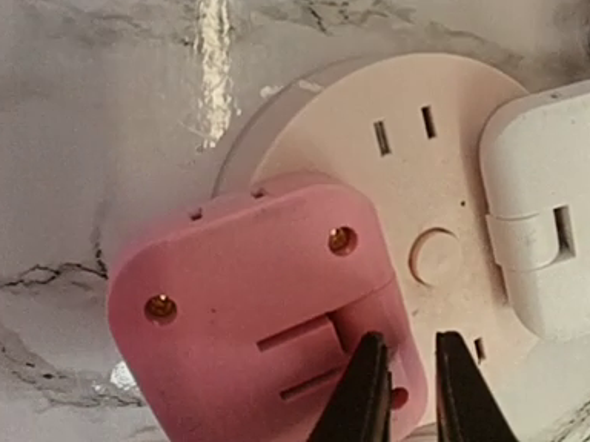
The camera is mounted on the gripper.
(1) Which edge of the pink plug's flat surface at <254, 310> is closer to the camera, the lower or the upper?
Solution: Upper
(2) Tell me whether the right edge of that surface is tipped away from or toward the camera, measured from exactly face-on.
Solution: Away
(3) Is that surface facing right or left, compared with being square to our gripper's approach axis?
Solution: Right
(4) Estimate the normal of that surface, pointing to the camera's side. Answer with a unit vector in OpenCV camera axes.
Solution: [0.28, 0.19, -0.94]
